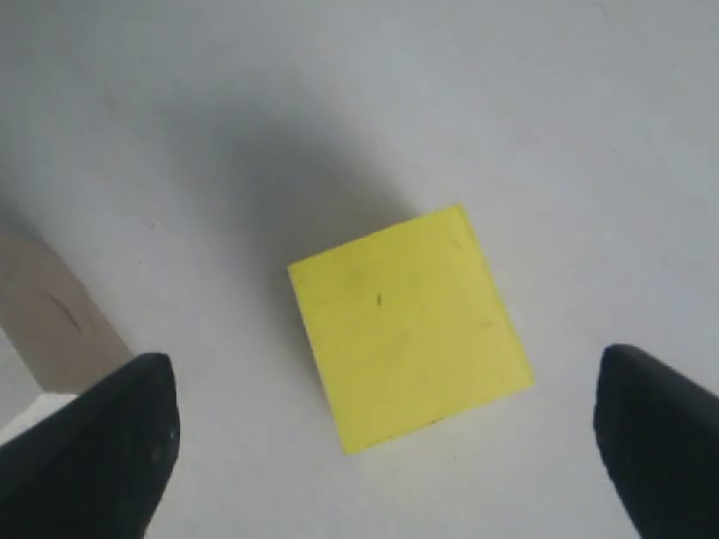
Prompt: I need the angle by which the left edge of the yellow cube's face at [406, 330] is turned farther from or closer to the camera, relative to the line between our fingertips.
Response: farther from the camera by 3°

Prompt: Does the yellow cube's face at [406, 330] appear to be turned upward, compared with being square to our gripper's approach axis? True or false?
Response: true

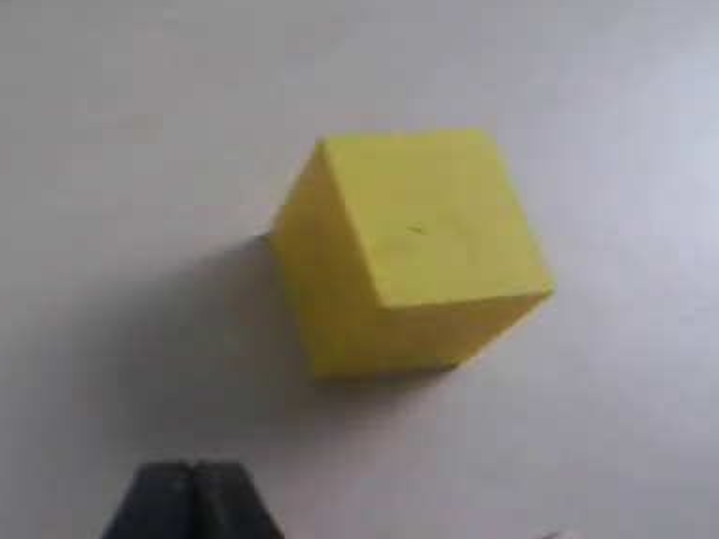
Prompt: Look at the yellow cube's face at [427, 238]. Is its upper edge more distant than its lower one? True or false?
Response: true

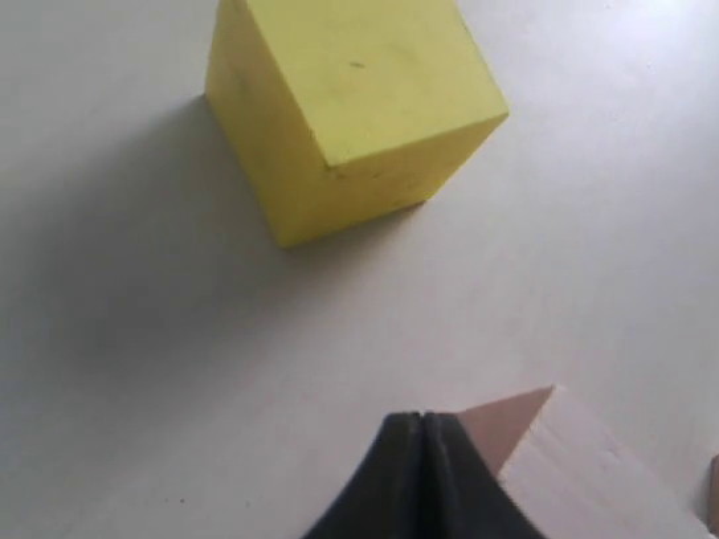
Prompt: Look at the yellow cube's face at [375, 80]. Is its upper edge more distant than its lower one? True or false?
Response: true

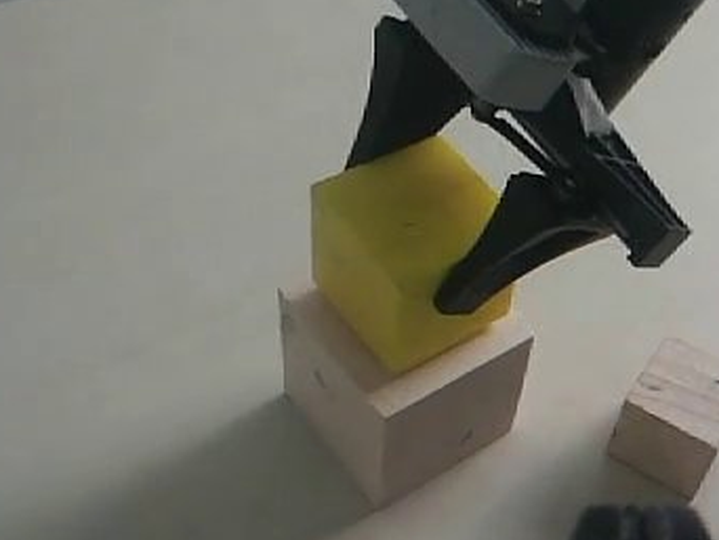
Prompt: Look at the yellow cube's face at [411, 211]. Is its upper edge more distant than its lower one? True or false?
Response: true

